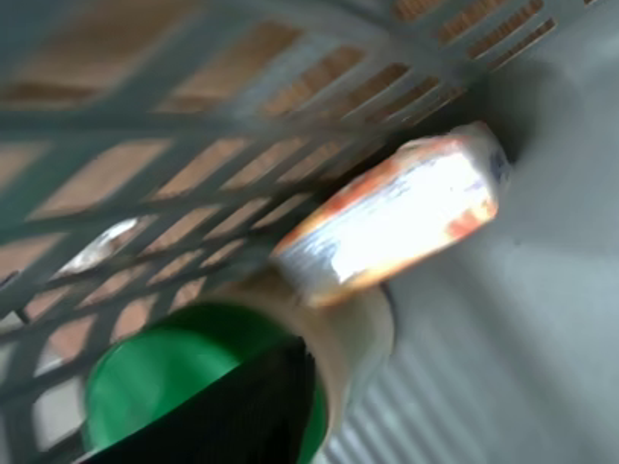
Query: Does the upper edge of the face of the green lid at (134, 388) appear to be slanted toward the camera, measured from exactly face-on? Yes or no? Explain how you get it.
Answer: Normal (right, down, forward): (-0.51, 0.18, -0.84)
Result: Yes.
